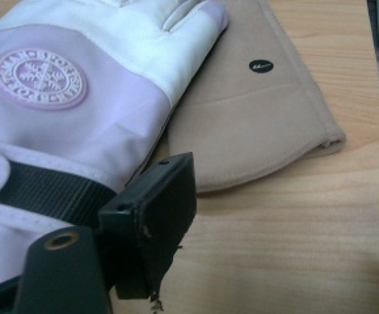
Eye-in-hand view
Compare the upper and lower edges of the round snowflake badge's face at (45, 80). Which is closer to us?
Lower.
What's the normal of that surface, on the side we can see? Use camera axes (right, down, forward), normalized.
(0.30, -0.43, -0.85)
